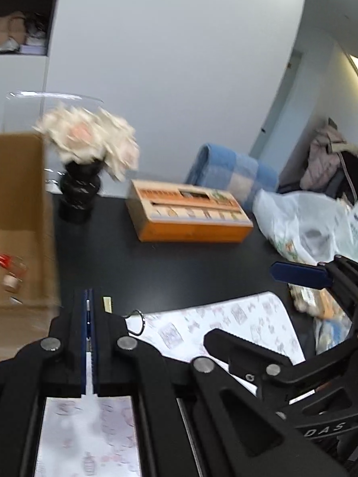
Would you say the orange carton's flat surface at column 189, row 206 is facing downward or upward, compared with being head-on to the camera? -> Up
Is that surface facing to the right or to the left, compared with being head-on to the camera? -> Right
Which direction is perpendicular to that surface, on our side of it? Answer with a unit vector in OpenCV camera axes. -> x=0.42, y=-0.64, z=-0.64
